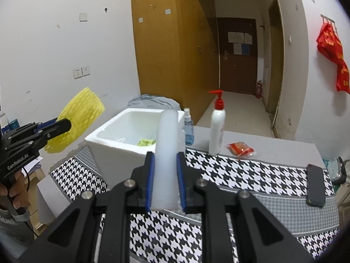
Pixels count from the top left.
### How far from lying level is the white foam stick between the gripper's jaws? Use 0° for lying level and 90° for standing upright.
25 deg

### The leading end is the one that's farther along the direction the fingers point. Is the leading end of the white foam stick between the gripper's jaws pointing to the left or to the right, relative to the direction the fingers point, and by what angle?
Right by 2 deg

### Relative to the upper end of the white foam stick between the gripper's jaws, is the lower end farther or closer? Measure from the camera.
Closer

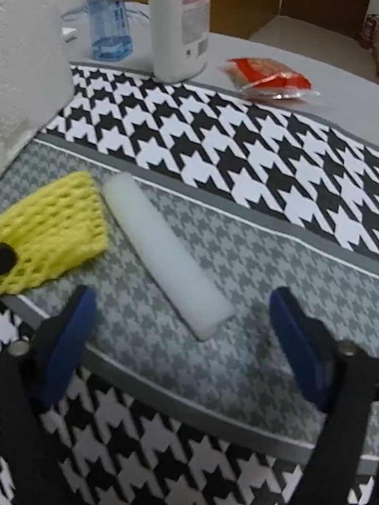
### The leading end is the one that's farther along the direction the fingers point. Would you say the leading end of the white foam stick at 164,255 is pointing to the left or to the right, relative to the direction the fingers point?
Left

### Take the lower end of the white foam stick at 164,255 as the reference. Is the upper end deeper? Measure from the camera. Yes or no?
Yes

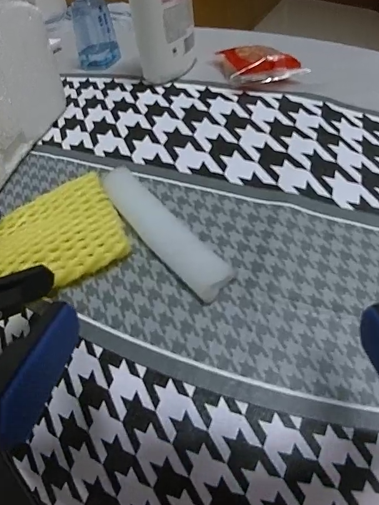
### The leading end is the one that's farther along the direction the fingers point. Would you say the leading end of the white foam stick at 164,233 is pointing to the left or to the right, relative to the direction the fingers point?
Left

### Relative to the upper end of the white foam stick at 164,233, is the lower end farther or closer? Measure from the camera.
Closer

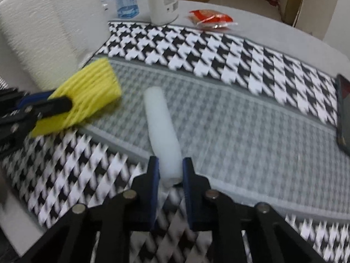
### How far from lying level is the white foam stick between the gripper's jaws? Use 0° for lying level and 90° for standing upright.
2 deg

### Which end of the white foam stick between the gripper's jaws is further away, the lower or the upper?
Upper

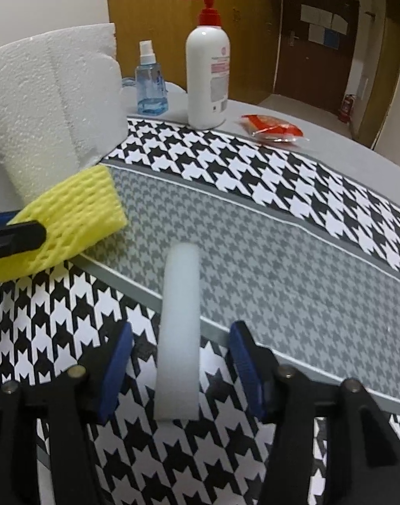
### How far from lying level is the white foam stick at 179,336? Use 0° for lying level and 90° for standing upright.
1 deg

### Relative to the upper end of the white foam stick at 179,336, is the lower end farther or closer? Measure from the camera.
Closer

